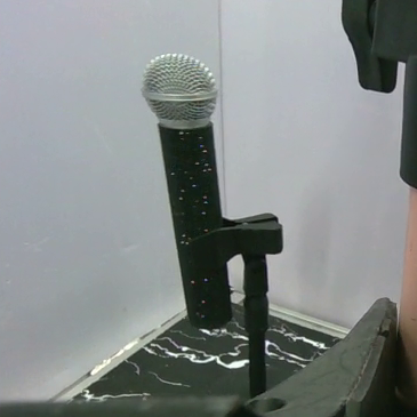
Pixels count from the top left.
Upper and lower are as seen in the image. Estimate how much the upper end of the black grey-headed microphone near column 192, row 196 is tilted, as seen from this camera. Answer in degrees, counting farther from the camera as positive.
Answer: -21
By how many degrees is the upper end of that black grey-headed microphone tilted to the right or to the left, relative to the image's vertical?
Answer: 6 degrees left
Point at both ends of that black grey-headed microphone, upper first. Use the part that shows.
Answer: column 176, row 54 and column 207, row 329
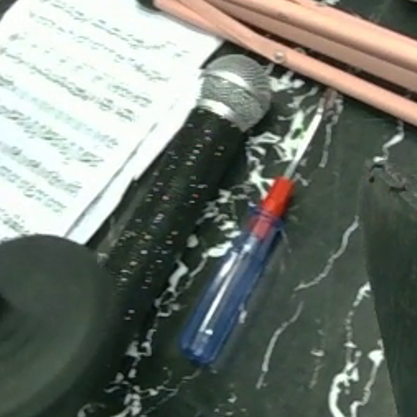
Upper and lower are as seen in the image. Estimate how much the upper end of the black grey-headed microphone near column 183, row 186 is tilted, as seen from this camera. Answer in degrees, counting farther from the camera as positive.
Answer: 11
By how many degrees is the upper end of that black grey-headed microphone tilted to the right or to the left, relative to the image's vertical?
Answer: 30 degrees right
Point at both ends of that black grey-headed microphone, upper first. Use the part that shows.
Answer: column 255, row 61 and column 109, row 316
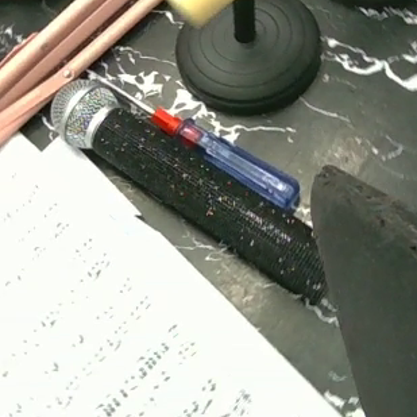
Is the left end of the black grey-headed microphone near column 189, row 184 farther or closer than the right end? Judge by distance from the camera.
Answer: Farther
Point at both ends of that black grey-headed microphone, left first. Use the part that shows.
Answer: column 58, row 93 and column 331, row 283
